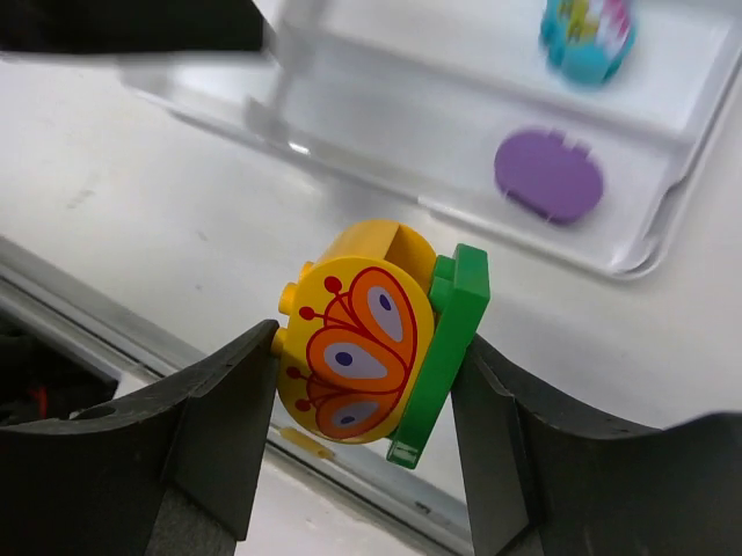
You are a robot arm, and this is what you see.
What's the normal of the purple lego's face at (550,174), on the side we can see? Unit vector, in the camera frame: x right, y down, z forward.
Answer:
(-0.28, 0.00, -0.96)
